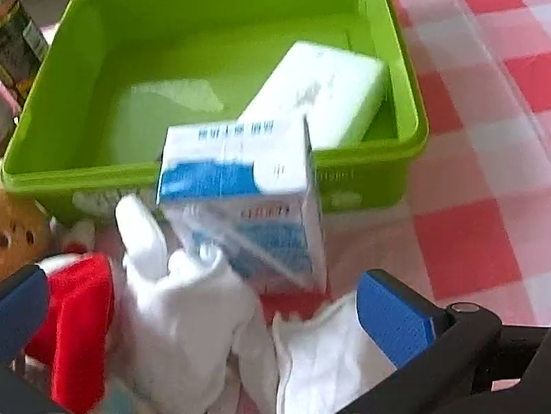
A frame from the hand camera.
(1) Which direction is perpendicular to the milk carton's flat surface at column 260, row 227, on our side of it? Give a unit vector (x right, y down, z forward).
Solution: (0.02, 0.84, -0.55)
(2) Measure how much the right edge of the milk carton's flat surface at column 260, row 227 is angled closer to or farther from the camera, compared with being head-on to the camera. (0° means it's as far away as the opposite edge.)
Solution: 0°.
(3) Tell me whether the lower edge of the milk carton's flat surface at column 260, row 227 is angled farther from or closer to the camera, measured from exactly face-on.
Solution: Farther from the camera.
